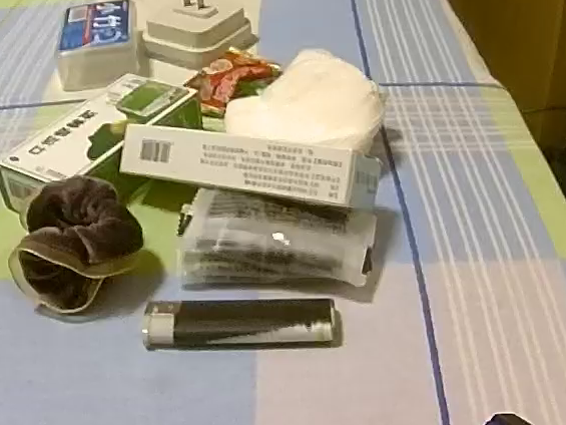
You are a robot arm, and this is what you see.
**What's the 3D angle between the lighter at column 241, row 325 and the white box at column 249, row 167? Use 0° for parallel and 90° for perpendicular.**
26°

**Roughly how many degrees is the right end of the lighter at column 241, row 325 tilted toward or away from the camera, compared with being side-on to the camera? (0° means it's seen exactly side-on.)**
4° toward

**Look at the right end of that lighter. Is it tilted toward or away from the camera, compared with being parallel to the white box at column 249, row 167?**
away

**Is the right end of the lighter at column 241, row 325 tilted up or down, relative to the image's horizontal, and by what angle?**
1° up

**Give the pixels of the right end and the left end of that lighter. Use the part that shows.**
column 341, row 323 and column 141, row 325

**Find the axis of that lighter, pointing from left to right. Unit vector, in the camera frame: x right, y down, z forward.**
(1.00, -0.02, -0.02)

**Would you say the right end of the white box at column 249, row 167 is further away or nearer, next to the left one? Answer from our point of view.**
nearer

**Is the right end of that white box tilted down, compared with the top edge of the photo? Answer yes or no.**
yes

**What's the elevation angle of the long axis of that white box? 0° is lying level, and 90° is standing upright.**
6°

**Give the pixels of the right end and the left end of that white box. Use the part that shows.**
column 378, row 188 and column 120, row 147

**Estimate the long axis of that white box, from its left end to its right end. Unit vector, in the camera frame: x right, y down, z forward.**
(0.90, 0.17, -0.41)

